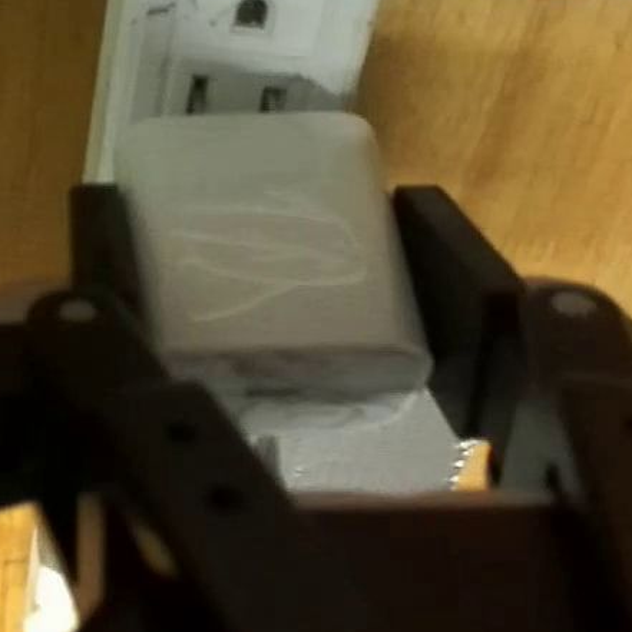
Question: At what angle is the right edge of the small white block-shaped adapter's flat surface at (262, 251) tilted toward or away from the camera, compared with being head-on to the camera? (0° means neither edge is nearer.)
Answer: 6° away.

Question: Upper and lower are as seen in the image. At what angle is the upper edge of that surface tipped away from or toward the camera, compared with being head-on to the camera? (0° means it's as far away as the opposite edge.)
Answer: 35° away.

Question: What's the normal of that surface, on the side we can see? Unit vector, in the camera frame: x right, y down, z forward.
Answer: [0.13, -0.53, -0.84]

